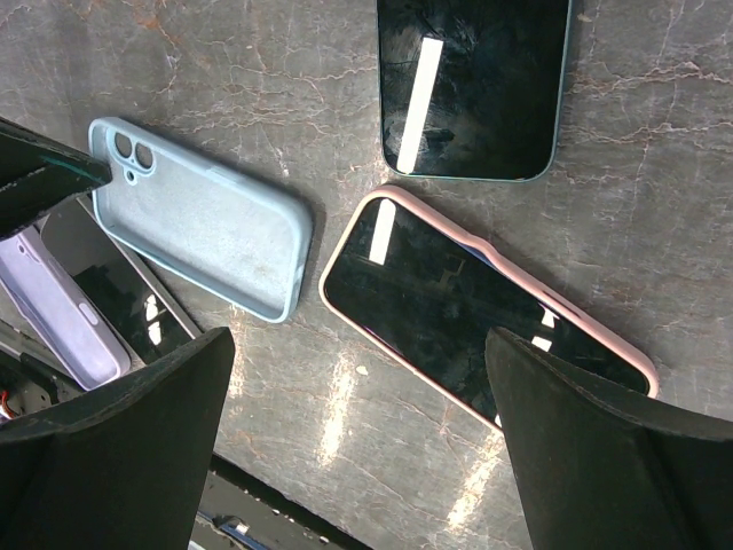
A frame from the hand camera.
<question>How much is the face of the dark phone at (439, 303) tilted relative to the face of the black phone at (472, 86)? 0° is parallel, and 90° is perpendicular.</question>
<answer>1°</answer>
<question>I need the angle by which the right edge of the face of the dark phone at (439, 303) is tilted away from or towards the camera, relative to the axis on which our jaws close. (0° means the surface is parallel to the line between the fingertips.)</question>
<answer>24° towards</answer>
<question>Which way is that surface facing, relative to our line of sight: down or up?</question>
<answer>Down</answer>
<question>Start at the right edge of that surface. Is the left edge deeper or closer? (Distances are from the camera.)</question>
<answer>Deeper</answer>
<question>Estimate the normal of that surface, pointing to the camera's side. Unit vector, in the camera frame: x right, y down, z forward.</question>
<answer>[-0.41, 0.39, -0.83]</answer>
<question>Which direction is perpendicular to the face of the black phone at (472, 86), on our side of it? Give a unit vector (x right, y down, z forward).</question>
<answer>[-0.43, 0.39, -0.82]</answer>
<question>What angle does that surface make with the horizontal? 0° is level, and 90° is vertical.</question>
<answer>1°</answer>
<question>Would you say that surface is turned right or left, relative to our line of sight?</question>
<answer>Left</answer>
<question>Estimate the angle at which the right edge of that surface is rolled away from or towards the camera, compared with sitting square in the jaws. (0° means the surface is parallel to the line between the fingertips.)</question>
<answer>26° towards</answer>
